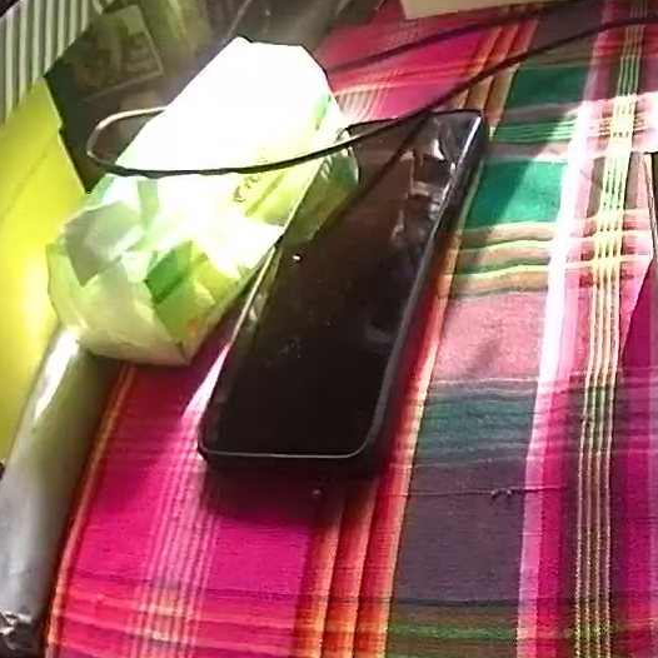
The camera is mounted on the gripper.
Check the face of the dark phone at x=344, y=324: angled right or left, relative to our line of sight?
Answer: left
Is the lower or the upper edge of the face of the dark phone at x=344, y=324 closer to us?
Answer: the lower edge
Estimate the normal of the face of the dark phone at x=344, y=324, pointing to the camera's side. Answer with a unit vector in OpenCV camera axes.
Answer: x=-0.45, y=-0.66, z=-0.60
